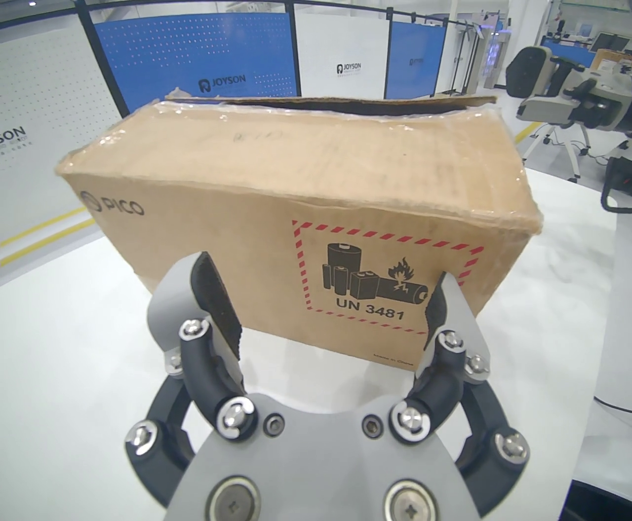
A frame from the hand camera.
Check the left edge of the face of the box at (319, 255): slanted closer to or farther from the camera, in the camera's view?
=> Farther.
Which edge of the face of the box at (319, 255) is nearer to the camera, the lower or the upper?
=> Upper.
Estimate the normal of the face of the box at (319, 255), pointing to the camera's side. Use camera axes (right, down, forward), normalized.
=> [-0.26, 0.69, -0.68]
